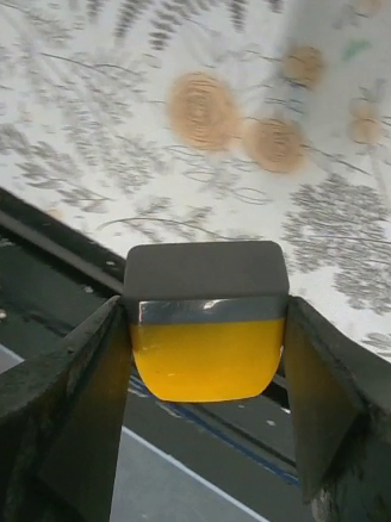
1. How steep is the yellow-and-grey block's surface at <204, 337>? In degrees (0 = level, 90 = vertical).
30°
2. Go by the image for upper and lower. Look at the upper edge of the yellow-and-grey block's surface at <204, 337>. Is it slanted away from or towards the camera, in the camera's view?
towards
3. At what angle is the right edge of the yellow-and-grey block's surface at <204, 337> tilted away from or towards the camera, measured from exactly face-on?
away by 3°
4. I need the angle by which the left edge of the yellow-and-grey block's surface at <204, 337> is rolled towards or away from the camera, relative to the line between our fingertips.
towards by 3°
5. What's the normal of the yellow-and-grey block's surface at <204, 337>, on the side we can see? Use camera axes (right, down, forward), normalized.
x=0.02, y=0.64, z=-0.77
